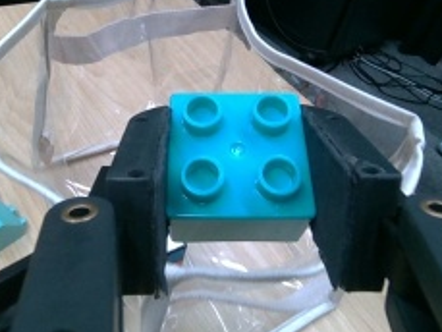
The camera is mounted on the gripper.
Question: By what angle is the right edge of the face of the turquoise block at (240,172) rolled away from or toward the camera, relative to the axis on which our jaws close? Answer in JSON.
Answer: {"direction": "toward", "degrees": 3}

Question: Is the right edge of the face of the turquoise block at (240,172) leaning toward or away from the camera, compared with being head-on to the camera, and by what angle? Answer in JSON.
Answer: {"direction": "away", "degrees": 3}

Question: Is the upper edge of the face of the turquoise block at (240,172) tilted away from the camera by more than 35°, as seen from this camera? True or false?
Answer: false

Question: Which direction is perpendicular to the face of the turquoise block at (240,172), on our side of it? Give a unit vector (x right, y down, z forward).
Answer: x=0.00, y=-0.43, z=-0.90

